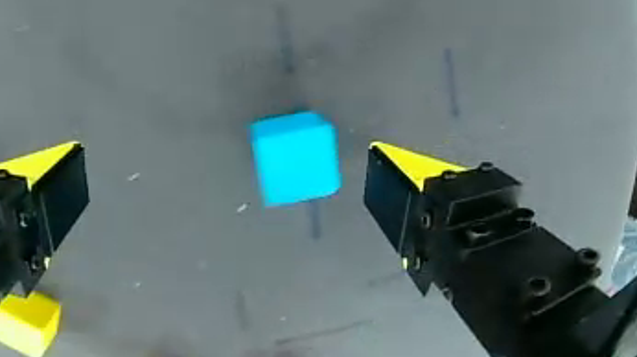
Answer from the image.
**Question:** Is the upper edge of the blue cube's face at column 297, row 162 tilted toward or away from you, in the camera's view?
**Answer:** toward

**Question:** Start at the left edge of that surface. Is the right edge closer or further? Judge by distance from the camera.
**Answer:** further

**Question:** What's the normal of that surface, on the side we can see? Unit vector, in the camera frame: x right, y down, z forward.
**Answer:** [0.21, 0.38, -0.90]

